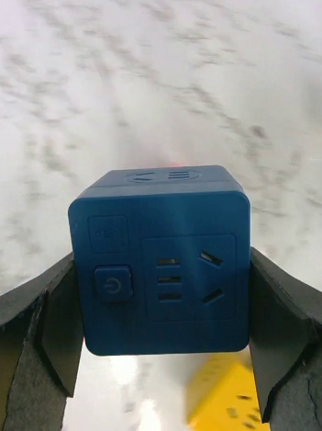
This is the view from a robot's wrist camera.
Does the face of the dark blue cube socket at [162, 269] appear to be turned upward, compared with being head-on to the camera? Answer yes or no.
No.
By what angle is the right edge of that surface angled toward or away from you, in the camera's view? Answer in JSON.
{"direction": "toward", "degrees": 2}
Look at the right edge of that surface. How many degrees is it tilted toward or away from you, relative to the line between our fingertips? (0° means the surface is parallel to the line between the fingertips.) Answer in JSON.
{"direction": "none", "degrees": 0}
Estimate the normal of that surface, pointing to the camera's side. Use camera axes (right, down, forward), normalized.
x=-0.03, y=0.17, z=-0.99
